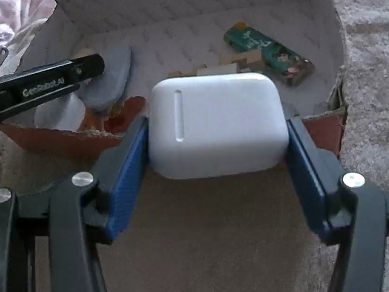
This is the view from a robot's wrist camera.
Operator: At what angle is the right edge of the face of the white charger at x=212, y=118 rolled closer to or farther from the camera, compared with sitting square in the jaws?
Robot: Closer to the camera by 1 deg.
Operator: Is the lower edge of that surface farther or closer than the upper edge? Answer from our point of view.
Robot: Closer.
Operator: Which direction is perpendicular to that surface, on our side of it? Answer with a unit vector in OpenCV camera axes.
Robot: (-0.08, -0.35, -0.93)
